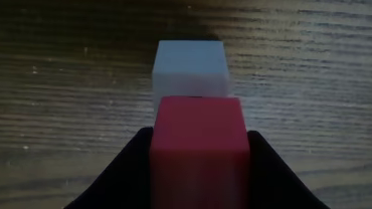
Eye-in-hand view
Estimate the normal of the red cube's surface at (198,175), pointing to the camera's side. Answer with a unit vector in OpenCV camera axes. x=0.00, y=0.28, z=-0.96
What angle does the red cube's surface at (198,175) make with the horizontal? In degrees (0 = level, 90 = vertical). 18°.
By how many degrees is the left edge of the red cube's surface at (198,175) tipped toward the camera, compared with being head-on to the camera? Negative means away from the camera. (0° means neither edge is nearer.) 3
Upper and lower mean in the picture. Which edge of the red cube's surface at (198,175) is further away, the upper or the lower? The lower edge.
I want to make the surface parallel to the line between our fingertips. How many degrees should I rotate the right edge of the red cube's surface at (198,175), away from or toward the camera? Turn it 5° toward the camera.
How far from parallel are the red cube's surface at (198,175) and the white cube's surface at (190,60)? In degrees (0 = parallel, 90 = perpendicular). 65°.
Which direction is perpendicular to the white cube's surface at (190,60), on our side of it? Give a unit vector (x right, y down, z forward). x=0.03, y=-0.75, z=-0.66
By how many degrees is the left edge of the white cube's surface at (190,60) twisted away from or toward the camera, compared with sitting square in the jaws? 4° toward the camera.
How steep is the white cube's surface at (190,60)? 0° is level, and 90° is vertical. 83°.
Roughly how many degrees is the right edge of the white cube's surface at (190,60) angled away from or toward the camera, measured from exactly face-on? 4° away from the camera.
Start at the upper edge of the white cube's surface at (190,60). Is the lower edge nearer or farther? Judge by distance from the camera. Nearer.
